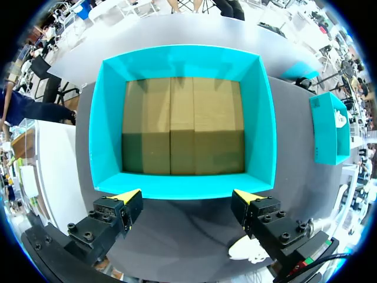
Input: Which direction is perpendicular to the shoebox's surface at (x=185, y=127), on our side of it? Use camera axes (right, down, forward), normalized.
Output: x=0.02, y=-0.02, z=-1.00
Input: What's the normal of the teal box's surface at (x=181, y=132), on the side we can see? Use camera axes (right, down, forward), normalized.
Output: x=0.02, y=-0.02, z=-1.00
